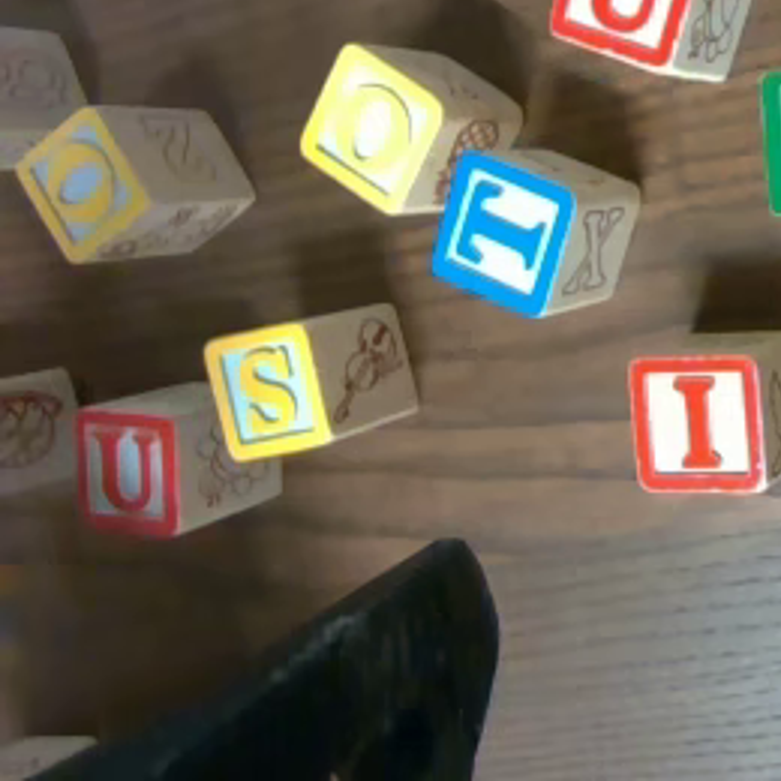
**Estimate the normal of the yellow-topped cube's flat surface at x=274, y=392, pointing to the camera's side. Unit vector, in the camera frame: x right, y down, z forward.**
x=-0.65, y=0.19, z=-0.74

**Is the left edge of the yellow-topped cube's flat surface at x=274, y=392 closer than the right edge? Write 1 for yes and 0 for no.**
0

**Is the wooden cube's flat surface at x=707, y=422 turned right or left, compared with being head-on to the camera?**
Left

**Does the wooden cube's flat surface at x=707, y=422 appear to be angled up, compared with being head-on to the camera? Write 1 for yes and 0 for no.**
0

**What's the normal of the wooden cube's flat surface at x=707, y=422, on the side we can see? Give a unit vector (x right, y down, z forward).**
x=-0.65, y=0.20, z=-0.73

